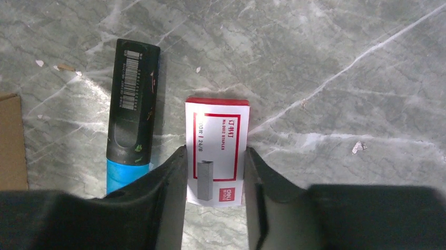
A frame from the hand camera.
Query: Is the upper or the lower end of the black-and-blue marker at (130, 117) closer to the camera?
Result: upper
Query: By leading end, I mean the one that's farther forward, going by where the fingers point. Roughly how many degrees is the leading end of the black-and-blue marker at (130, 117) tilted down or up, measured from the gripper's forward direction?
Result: up by 55°
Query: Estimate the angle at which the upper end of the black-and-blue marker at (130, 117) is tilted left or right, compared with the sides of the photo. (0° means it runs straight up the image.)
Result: right by 4°
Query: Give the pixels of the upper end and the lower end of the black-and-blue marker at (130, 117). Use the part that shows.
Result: (136, 41) and (125, 193)
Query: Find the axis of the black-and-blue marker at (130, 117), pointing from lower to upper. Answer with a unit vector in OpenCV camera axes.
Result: [0.17, -0.95, -0.26]
